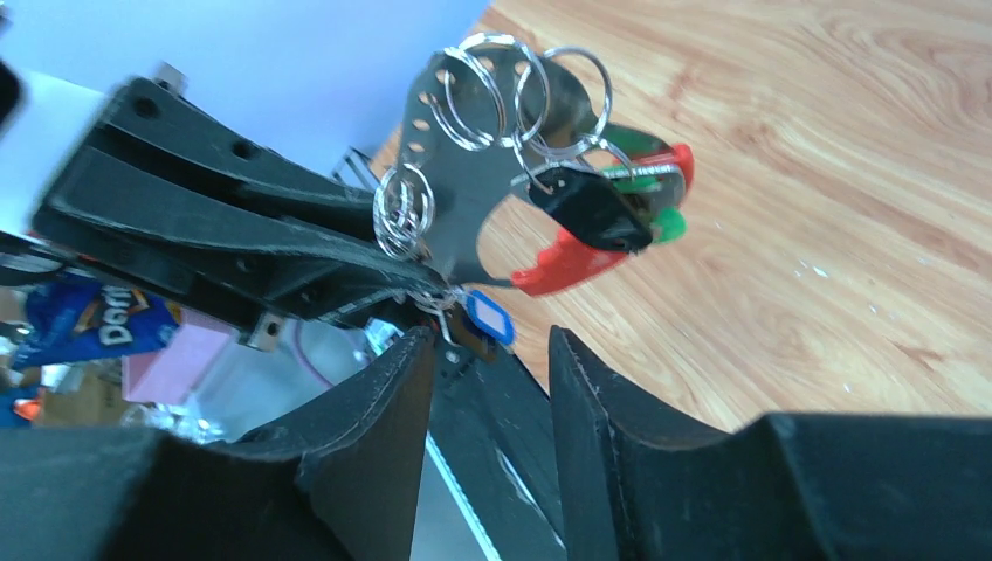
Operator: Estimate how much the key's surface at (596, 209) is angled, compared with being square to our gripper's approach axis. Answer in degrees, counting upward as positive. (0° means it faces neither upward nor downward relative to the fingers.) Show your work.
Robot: Normal (right, down, forward): x=-0.03, y=0.86, z=-0.51
Fingers: x=0.00, y=-0.77, z=0.64
Result: -9
